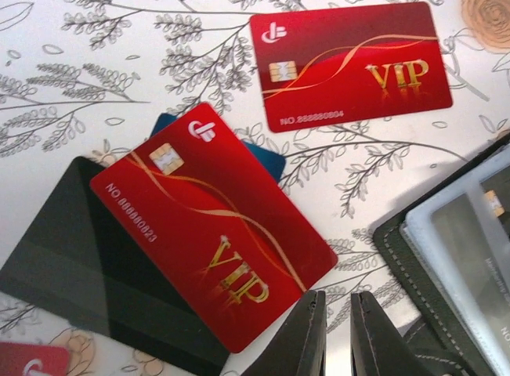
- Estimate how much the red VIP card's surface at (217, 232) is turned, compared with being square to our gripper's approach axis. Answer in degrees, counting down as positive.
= -33
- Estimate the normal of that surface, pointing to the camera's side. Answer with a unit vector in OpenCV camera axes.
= (-0.06, -0.14, -0.99)
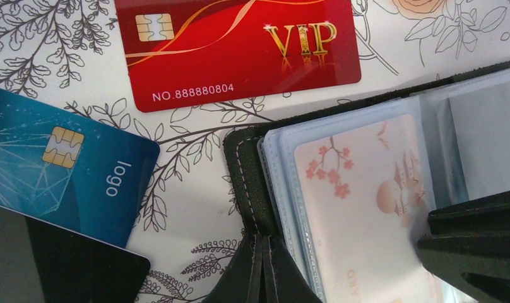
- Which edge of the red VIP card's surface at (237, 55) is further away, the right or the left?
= The right edge.
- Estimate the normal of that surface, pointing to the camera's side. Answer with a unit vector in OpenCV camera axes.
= (0.27, 0.03, -0.96)
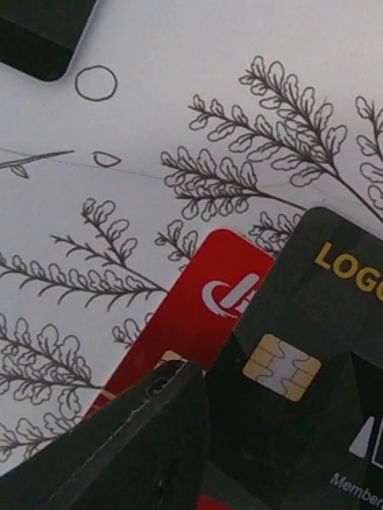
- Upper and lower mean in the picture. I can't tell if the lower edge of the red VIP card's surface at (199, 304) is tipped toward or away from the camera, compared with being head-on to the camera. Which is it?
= Away from the camera.
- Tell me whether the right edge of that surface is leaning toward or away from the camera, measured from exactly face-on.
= Toward the camera.
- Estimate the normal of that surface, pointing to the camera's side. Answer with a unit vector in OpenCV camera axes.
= (-0.20, 0.25, -0.95)
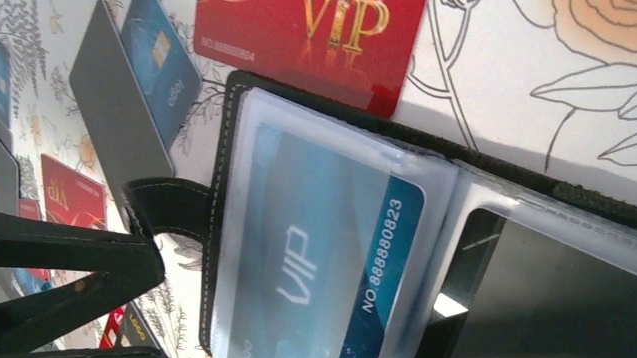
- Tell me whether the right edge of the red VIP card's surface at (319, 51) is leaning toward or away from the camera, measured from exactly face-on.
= Toward the camera.
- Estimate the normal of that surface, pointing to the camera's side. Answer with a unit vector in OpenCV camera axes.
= (-0.68, 0.06, -0.73)
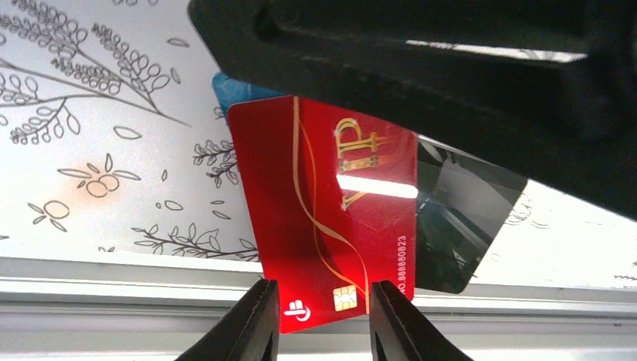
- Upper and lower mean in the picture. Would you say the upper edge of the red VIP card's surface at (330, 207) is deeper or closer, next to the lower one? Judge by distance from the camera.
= Closer.
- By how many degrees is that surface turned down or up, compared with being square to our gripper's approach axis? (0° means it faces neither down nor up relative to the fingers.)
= 1° up.
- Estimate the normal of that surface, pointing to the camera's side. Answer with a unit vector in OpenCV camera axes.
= (0.18, 0.39, -0.90)
